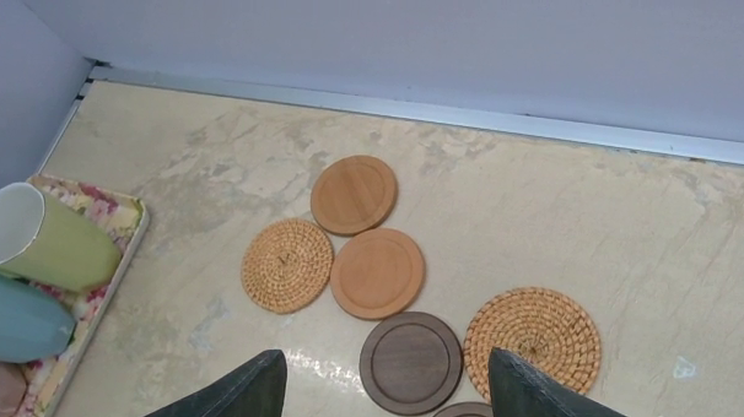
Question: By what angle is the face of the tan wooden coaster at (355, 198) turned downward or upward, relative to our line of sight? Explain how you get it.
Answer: Normal (right, down, forward): [-0.30, -0.47, -0.83]
Result: upward by 31°

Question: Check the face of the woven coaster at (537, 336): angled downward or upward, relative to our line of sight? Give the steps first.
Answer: Normal (right, down, forward): [-0.28, -0.48, -0.83]
Result: upward

